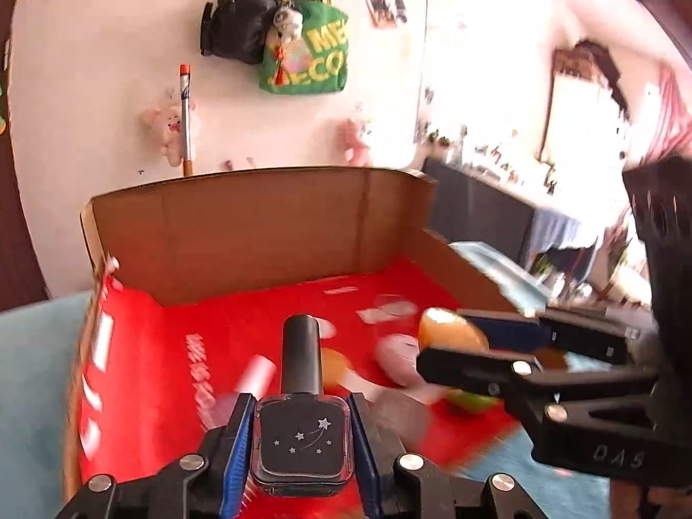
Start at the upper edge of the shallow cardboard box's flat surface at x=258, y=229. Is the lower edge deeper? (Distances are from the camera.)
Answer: yes
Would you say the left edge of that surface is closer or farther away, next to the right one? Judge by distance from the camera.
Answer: closer
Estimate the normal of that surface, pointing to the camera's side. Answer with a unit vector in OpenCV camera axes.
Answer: [0.44, 0.46, -0.77]
